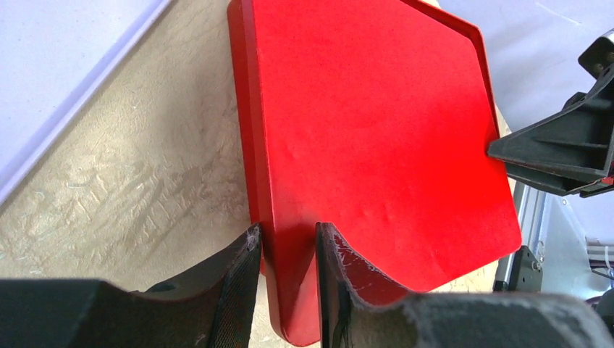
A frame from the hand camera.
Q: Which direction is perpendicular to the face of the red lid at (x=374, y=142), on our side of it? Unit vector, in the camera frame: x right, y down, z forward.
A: [0.57, -0.16, -0.81]
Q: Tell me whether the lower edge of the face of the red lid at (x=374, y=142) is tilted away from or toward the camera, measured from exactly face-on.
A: Toward the camera
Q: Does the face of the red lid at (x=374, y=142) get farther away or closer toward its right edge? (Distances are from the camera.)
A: Farther away
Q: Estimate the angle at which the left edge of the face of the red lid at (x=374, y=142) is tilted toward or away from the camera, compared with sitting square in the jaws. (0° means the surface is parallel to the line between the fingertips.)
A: 35° toward the camera
